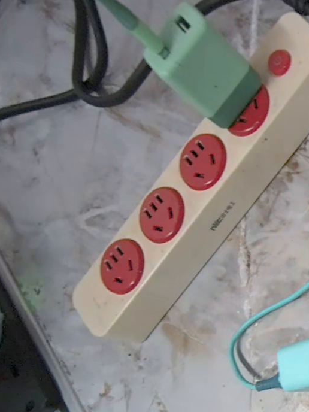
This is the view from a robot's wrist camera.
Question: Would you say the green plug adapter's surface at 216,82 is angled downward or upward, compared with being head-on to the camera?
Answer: downward

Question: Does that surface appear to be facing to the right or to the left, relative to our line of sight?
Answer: to the right

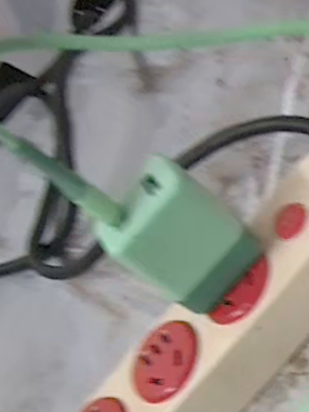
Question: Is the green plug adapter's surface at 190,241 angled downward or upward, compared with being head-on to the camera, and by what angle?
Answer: 28 degrees downward

